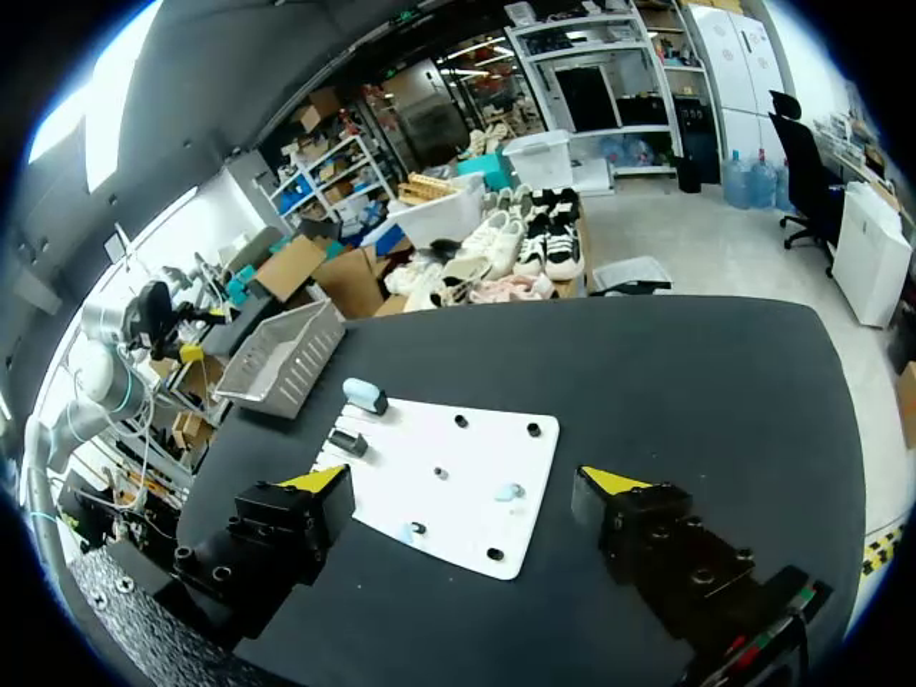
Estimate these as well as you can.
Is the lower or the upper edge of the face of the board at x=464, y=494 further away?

Upper

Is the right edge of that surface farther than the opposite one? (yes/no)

No

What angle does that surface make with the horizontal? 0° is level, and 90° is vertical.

0°

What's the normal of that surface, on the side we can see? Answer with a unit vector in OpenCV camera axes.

[-0.40, -0.67, -0.63]

